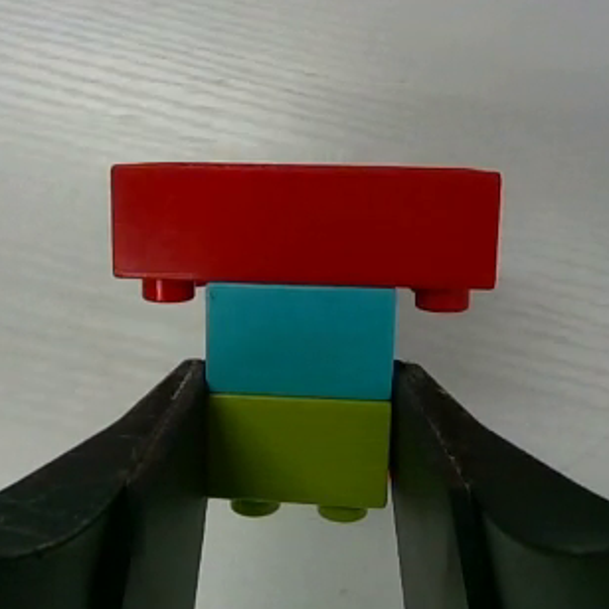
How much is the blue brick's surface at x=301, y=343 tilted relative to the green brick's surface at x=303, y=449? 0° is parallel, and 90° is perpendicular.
2 degrees.
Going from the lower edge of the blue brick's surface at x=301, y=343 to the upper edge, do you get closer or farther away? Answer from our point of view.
Closer.
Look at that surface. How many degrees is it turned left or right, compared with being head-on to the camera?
Left by 5 degrees.
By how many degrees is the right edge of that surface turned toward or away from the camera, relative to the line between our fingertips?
Toward by 4 degrees.
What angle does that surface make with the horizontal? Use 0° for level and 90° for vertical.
13 degrees.
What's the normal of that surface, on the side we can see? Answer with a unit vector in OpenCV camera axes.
x=-0.08, y=0.21, z=-0.98
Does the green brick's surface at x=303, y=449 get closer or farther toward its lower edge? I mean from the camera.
Farther.
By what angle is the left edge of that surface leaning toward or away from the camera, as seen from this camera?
Away by 4 degrees.
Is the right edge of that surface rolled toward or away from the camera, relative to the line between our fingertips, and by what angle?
Toward by 3 degrees.
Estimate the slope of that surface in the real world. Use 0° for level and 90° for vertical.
15 degrees.
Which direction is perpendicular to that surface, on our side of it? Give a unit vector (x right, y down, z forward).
x=-0.06, y=0.24, z=-0.97
